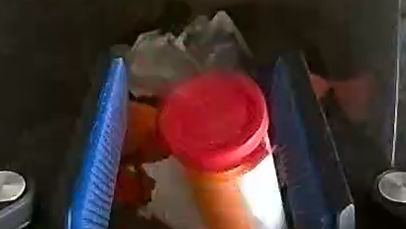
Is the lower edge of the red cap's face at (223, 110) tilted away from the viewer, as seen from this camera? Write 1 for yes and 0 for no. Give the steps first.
Normal (right, down, forward): [-0.14, -0.68, -0.72]
Result: 0
